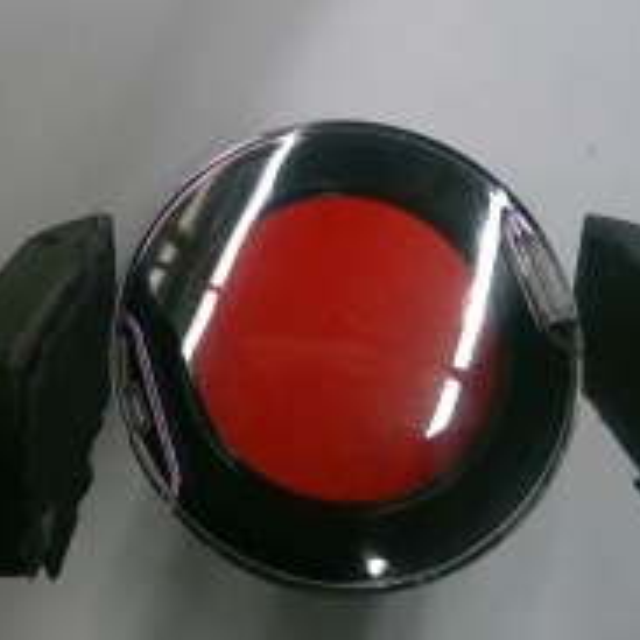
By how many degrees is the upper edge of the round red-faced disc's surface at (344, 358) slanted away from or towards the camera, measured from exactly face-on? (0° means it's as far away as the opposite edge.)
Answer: Away from the camera by 7°
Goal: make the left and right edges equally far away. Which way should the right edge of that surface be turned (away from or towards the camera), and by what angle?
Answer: Turn it towards the camera by 5°
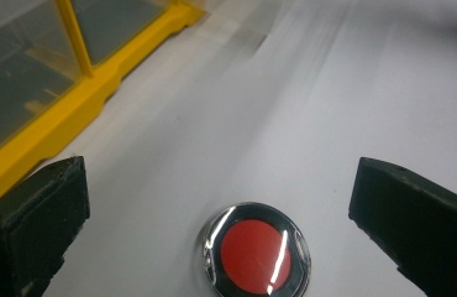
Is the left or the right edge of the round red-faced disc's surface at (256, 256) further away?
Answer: The right edge
